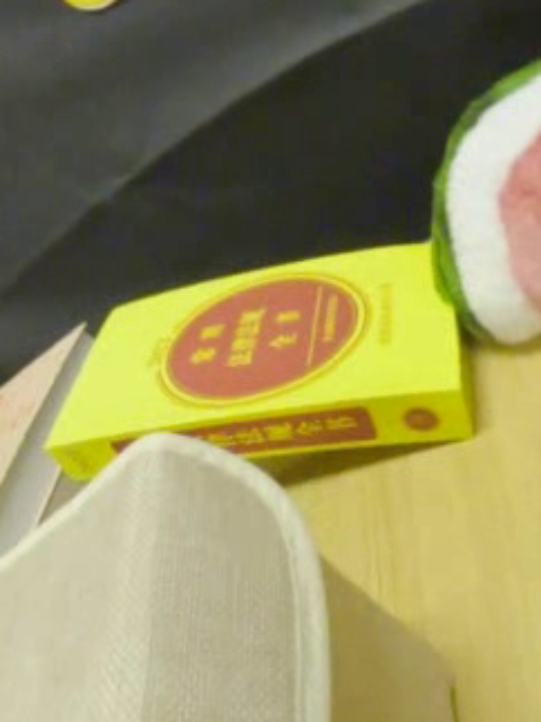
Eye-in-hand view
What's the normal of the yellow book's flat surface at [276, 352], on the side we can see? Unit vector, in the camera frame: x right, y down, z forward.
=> (-0.37, -0.71, -0.60)
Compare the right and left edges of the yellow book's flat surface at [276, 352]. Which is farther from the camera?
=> Left
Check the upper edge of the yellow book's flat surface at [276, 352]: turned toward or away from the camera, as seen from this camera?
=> Away
